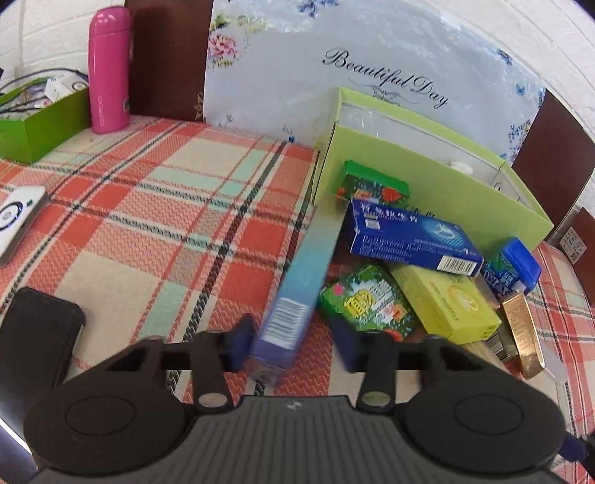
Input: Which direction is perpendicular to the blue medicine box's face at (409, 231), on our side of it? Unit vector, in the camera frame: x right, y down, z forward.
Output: (0.15, -0.80, -0.59)
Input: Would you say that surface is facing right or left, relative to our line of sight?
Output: Right.
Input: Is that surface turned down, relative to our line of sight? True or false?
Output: False.
